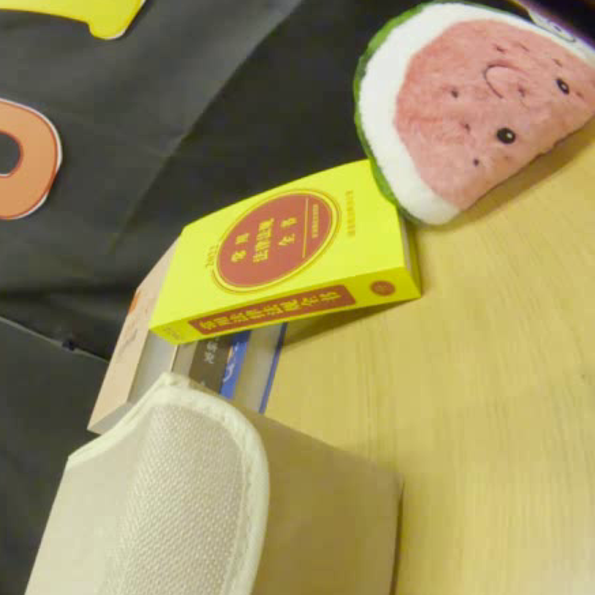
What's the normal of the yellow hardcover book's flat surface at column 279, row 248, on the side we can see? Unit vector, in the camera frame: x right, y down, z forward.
[-0.49, -0.57, -0.66]
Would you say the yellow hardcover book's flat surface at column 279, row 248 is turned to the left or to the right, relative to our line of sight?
to the left
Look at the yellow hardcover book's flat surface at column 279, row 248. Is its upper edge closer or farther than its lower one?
farther
